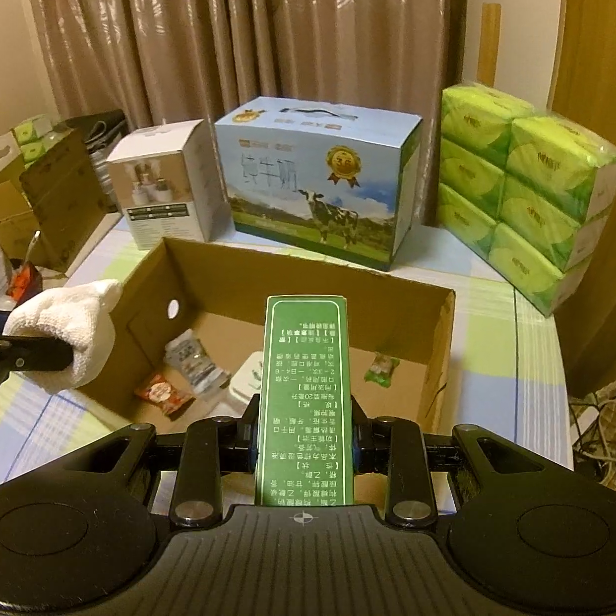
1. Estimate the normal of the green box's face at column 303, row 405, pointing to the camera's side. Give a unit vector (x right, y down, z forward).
x=-0.01, y=-0.57, z=-0.82
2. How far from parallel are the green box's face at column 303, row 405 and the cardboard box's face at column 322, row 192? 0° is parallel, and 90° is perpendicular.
84°
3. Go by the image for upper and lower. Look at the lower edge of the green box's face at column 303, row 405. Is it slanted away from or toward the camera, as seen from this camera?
toward the camera
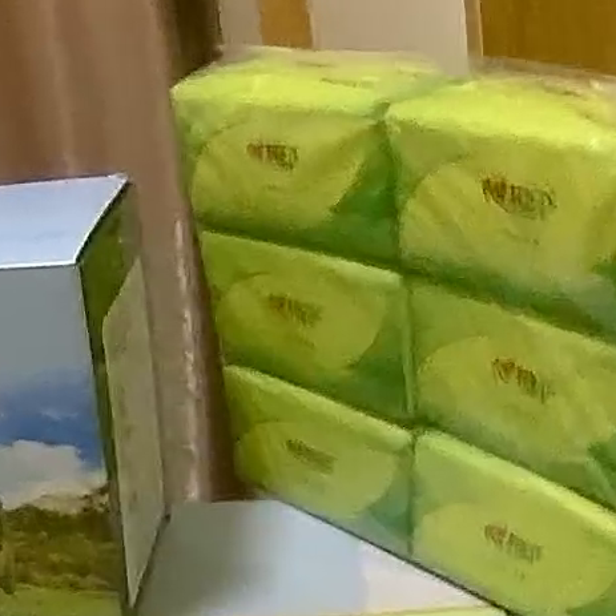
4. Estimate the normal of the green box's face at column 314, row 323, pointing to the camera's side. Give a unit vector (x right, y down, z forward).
x=-0.61, y=0.34, z=-0.71
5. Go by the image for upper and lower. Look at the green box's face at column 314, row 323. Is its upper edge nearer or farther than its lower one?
nearer
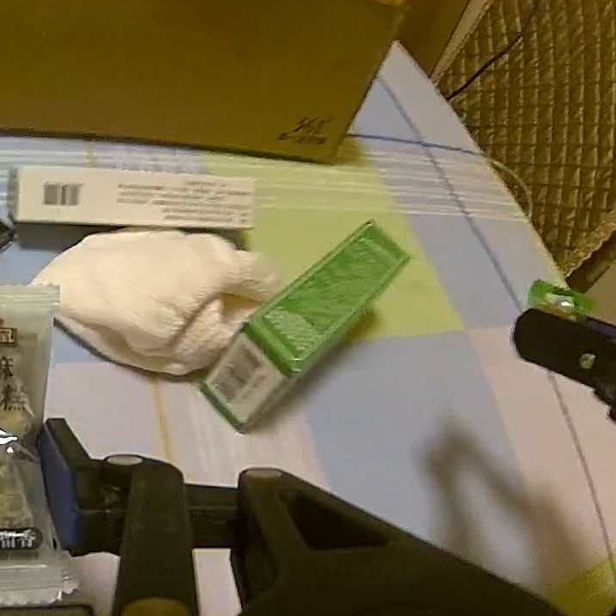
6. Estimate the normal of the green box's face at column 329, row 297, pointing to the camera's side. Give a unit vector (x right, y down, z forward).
x=0.47, y=-0.57, z=-0.68
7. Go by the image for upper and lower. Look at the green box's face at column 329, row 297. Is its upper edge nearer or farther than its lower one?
farther
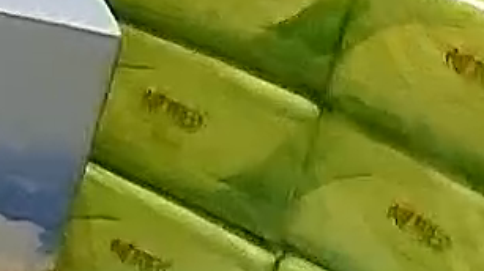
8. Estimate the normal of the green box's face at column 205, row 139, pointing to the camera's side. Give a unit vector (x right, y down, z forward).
x=-0.30, y=0.27, z=-0.91
